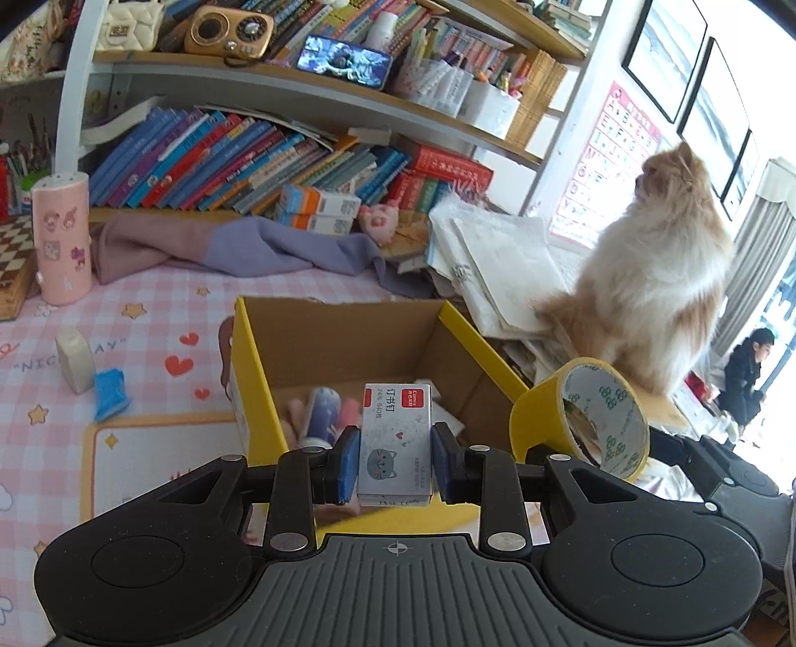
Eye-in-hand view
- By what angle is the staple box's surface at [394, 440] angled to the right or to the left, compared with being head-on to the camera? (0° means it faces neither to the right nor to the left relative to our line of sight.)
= left by 1 degree
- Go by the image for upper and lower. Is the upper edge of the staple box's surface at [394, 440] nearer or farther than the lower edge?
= farther
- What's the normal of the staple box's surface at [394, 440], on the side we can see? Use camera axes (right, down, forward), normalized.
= (0.00, -0.72, -0.70)
